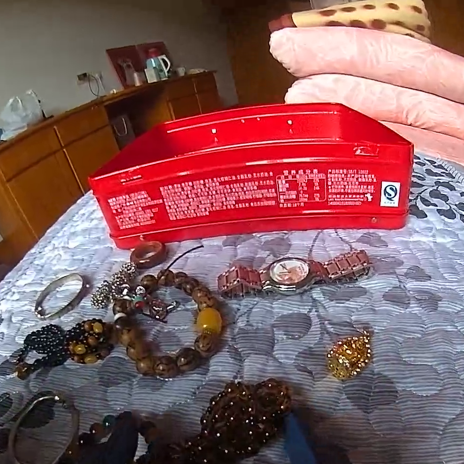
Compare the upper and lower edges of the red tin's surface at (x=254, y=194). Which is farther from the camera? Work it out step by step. Normal (right, down, forward): [-0.07, 0.51, -0.86]
Result: Lower.
